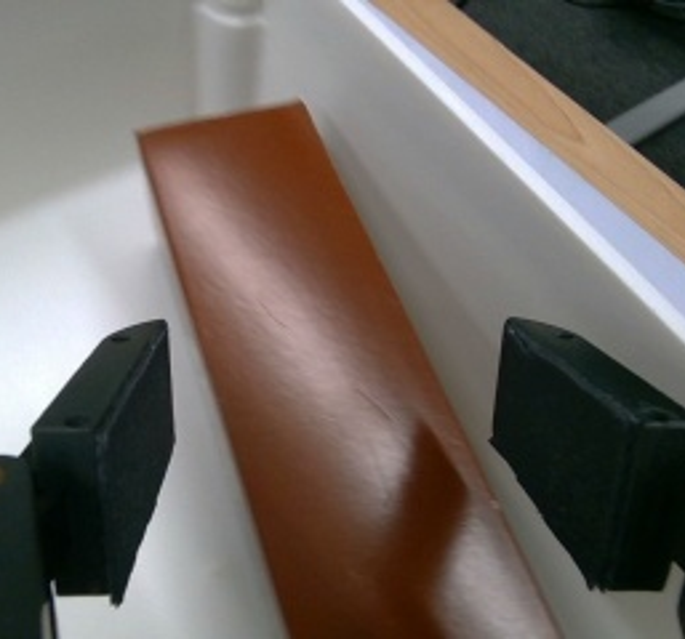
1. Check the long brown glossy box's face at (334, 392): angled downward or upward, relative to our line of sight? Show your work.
Normal (right, down, forward): x=0.15, y=-0.44, z=-0.89
Result: up
